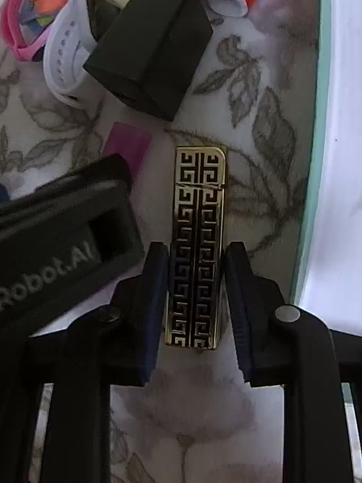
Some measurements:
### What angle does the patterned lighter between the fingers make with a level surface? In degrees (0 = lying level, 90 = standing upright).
1°

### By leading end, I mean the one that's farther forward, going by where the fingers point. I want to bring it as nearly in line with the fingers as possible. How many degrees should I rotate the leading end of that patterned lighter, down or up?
turn it 65° down

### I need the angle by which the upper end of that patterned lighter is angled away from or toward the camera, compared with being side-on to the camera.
4° toward

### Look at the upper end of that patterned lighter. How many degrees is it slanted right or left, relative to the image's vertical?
4° right

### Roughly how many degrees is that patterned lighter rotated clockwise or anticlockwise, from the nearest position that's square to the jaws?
4° clockwise

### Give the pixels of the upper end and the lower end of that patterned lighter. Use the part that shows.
(203, 145) and (189, 347)

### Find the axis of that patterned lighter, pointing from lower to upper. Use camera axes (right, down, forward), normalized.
[0.07, -1.00, -0.05]

